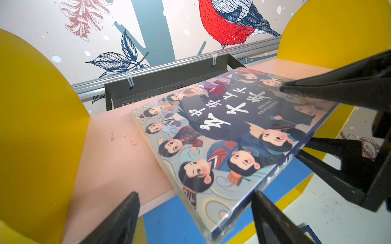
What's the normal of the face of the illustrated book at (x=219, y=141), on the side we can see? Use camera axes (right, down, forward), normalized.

(-0.13, -0.82, -0.56)

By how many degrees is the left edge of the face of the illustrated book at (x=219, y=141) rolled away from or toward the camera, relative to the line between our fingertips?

8 degrees away.

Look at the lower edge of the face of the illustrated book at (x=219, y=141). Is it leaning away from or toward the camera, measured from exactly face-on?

Toward.

